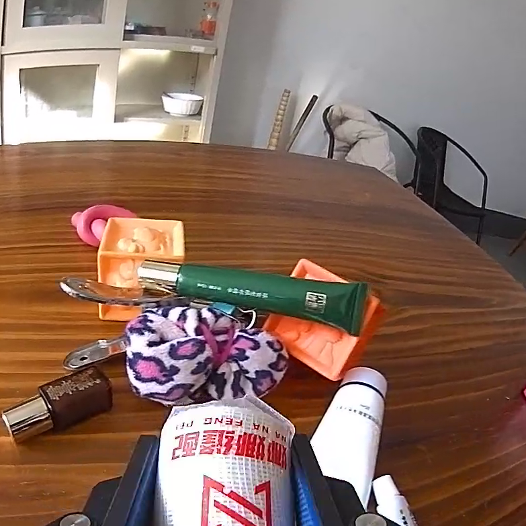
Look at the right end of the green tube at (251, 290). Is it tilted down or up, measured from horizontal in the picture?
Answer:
down
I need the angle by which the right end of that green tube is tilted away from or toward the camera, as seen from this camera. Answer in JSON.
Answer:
{"direction": "toward", "degrees": 6}
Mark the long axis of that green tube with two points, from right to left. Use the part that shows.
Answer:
(366, 310) and (137, 272)
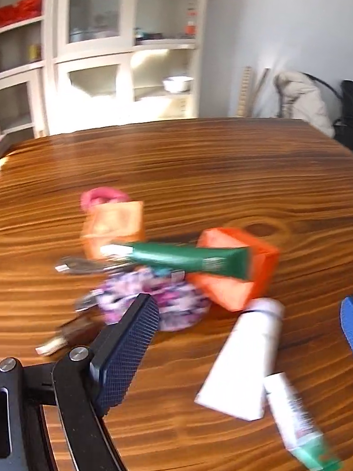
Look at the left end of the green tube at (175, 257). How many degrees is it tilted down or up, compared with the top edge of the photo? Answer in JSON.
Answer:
{"direction": "up", "degrees": 6}
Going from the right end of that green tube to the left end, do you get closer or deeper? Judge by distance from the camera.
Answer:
deeper
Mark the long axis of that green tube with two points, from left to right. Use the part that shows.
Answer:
(101, 247) and (250, 264)
